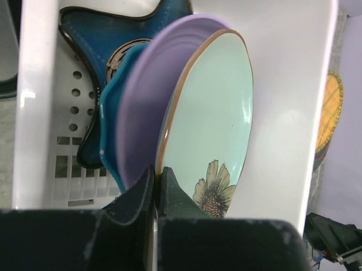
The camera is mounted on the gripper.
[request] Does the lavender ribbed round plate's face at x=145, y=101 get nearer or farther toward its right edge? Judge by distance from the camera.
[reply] Farther
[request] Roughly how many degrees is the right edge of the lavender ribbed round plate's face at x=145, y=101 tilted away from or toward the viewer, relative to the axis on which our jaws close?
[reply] Away from the viewer by 45°
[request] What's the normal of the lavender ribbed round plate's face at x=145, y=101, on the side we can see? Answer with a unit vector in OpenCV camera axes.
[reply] x=0.73, y=0.13, z=-0.67
